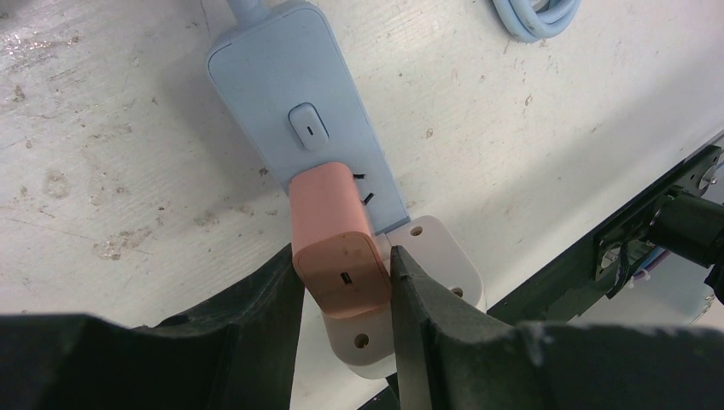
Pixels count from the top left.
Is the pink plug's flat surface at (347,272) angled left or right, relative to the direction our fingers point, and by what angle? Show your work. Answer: Normal (right, down, forward): [0.15, 0.56, -0.82]
Fingers: [0.01, -0.77, 0.64]
Result: 9° right.
